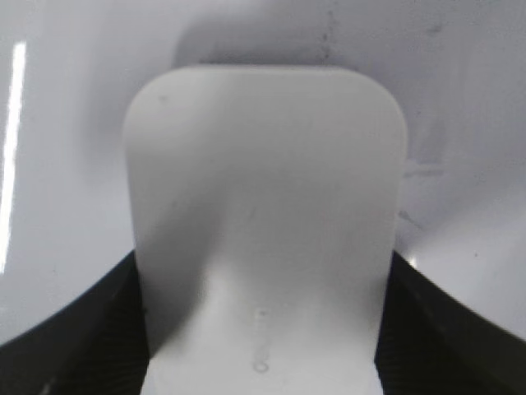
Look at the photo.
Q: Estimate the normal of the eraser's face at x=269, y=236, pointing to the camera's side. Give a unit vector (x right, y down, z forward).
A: (-0.02, 0.33, -0.94)
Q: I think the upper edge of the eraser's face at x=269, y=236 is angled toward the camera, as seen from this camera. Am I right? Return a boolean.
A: True
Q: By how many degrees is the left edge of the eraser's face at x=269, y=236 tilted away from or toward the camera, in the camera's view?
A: 1 degree away from the camera.
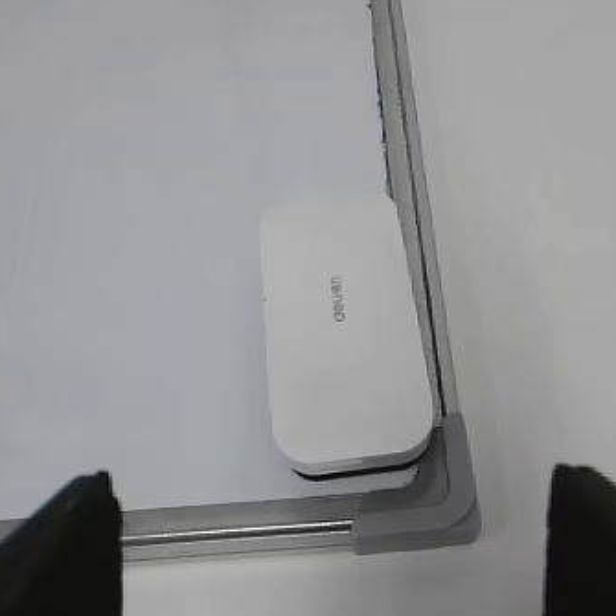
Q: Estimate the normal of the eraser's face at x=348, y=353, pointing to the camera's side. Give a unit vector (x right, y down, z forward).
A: (-0.08, -0.61, -0.79)
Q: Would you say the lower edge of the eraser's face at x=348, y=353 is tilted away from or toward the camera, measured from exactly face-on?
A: Toward the camera.
